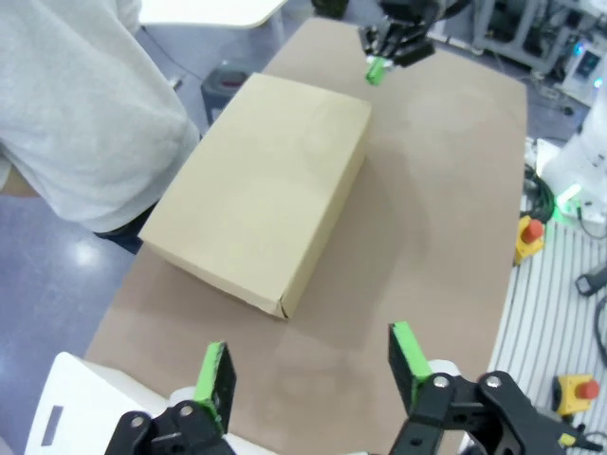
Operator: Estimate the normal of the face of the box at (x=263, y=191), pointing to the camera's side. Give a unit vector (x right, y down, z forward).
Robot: x=-0.06, y=-0.42, z=-0.90
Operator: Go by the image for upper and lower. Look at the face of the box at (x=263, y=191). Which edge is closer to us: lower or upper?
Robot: lower
